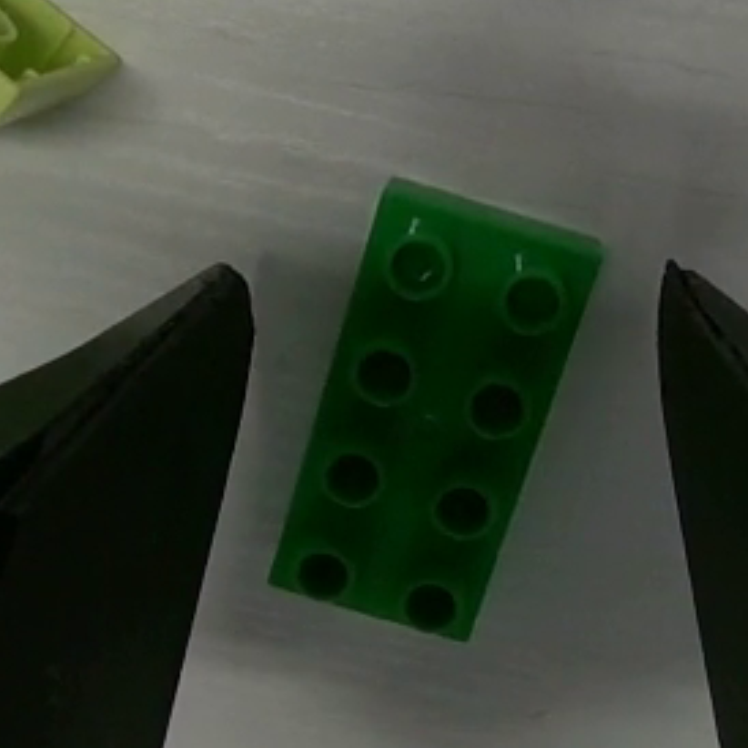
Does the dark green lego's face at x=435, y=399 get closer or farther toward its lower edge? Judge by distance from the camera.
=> Farther.
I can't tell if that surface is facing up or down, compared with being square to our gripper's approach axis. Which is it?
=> Up.
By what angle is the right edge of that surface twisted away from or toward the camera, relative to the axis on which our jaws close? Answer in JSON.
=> {"direction": "toward", "degrees": 3}
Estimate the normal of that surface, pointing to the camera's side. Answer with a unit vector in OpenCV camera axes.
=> (-0.16, 0.36, -0.92)
